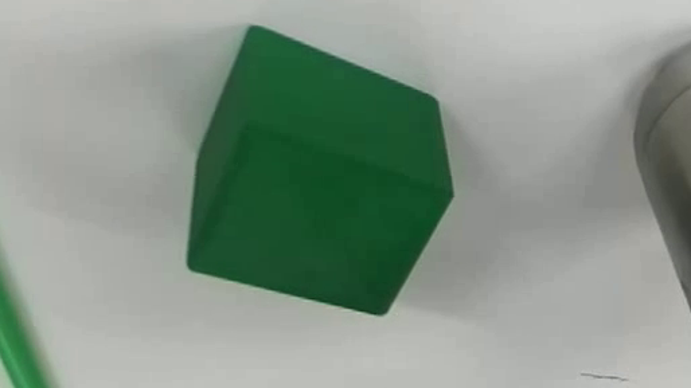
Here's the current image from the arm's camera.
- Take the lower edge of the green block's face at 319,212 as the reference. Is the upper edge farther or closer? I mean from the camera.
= closer
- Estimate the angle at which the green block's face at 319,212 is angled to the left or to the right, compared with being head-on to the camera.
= right by 1°
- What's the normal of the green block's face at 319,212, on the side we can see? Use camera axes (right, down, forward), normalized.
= [0.02, 0.59, -0.80]
